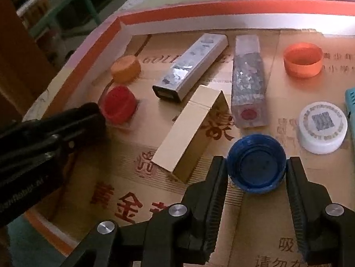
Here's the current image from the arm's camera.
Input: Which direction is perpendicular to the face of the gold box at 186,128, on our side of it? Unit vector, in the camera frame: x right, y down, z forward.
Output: x=-0.38, y=-0.48, z=-0.79
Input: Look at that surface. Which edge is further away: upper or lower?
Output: the upper edge
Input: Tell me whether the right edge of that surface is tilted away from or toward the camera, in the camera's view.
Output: toward the camera
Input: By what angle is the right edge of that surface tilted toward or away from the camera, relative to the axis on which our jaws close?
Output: toward the camera by 7°
